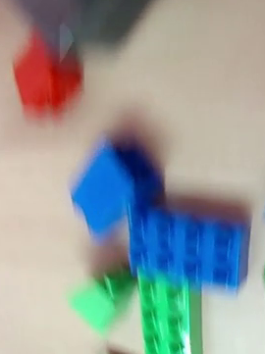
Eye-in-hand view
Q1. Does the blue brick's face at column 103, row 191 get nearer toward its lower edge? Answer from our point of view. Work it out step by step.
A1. Normal (right, down, forward): [-0.55, 0.09, -0.83]
Result: no

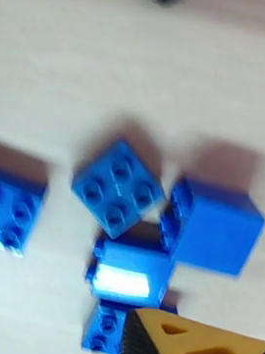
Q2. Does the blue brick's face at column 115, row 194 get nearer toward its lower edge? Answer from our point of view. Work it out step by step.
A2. Normal (right, down, forward): [0.03, 0.31, -0.95]
Result: no

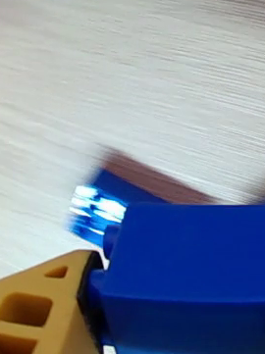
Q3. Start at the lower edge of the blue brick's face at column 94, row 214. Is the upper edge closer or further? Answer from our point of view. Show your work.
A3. Normal (right, down, forward): [-0.25, 0.32, -0.91]
Result: closer

